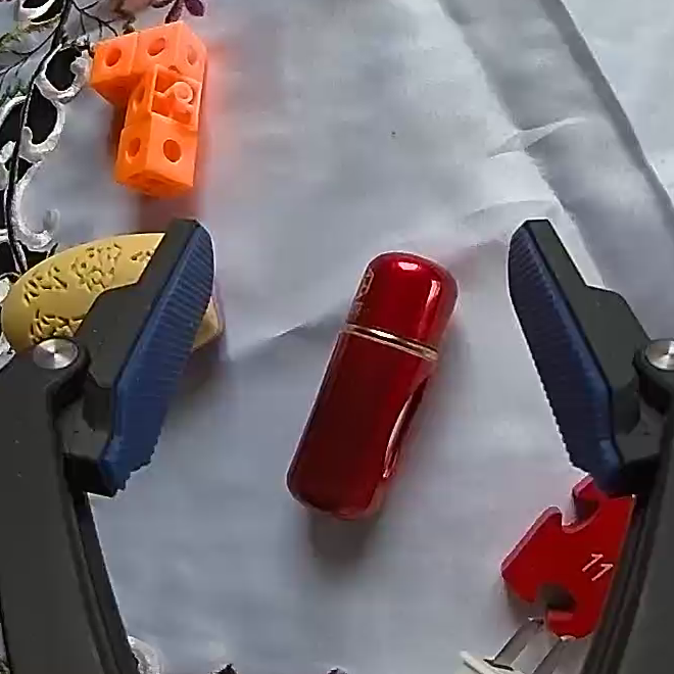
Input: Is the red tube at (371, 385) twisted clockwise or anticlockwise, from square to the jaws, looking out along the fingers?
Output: clockwise
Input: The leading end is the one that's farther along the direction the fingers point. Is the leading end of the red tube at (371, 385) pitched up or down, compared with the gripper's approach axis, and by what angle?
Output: 48° up
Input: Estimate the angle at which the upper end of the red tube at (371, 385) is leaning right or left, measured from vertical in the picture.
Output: 19° right
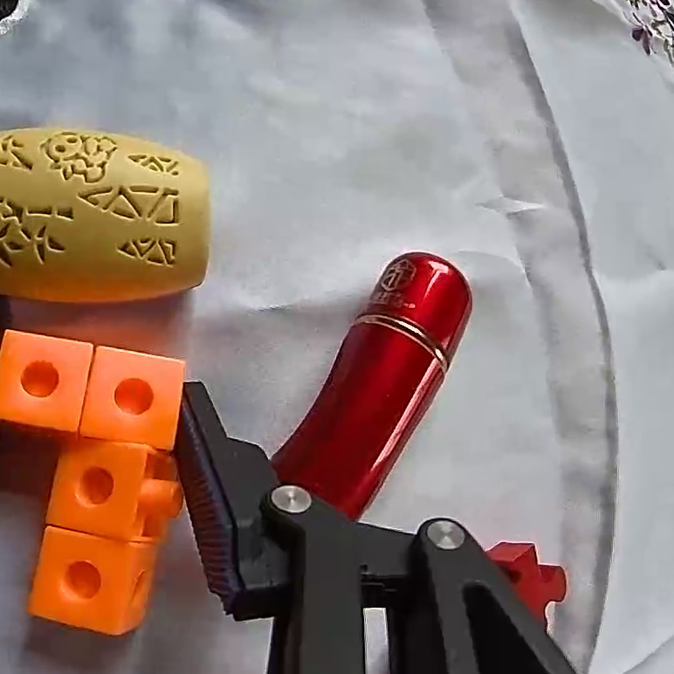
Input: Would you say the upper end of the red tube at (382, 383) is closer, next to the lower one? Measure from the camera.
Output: no
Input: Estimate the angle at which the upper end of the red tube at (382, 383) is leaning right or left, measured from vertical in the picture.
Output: 28° right
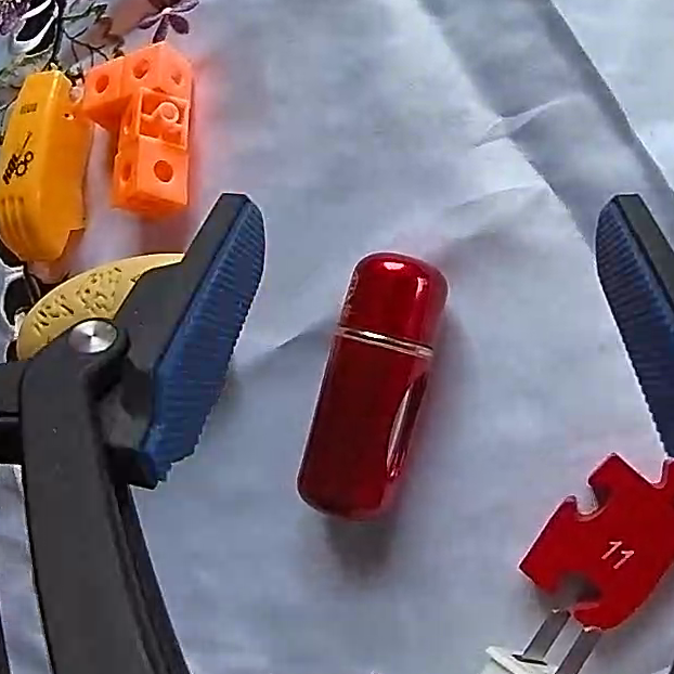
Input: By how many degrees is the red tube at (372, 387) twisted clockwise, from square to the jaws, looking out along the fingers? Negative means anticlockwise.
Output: 16
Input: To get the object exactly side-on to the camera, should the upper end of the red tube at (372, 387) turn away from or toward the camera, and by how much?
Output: turn it 3° away from the camera
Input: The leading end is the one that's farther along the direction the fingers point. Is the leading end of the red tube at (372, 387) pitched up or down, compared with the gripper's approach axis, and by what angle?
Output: 46° up
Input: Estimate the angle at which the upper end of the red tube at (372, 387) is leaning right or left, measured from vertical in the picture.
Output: 13° right
